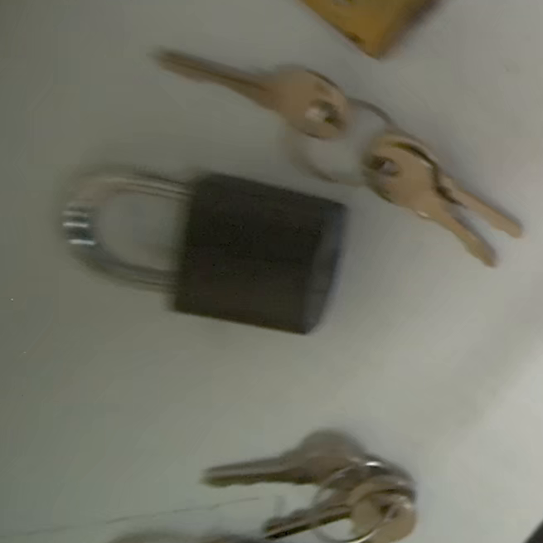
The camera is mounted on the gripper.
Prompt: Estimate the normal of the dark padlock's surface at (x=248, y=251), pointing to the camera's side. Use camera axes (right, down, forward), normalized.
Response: (-0.44, 0.32, -0.84)

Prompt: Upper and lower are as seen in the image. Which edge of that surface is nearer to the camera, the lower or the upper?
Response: Upper

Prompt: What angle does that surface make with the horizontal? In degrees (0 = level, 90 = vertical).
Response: 2 deg

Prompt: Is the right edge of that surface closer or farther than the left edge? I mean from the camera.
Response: Closer

